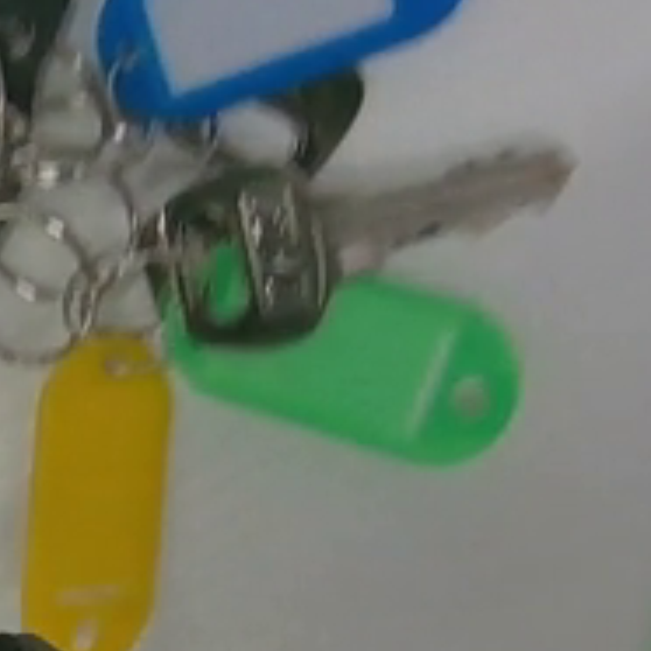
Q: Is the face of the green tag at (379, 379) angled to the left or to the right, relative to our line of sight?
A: right
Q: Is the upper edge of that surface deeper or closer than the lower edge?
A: closer
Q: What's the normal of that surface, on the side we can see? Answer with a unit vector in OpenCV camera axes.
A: x=0.26, y=0.10, z=-0.96
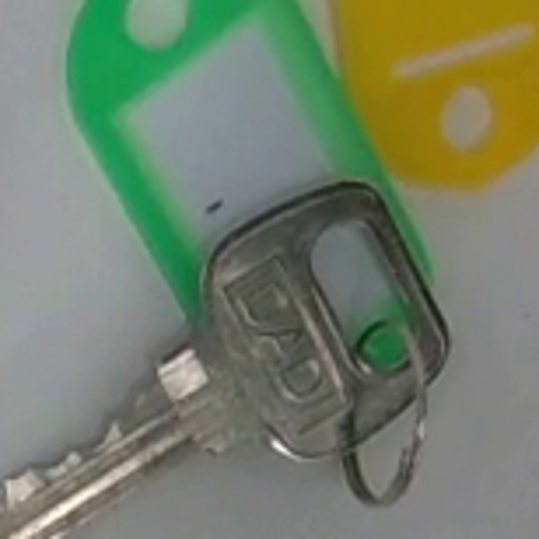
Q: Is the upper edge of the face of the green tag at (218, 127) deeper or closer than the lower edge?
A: deeper
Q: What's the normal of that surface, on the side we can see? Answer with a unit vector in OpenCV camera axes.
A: x=0.31, y=-0.09, z=-0.95
